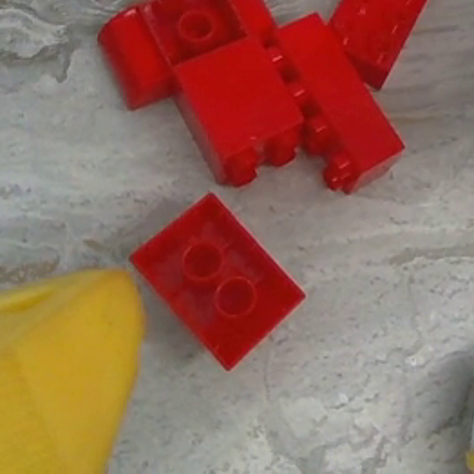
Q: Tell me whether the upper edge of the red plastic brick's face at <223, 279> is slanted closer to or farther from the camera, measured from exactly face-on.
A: Farther
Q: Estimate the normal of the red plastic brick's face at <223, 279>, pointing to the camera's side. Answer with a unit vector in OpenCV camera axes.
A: (-0.06, -0.23, -0.97)
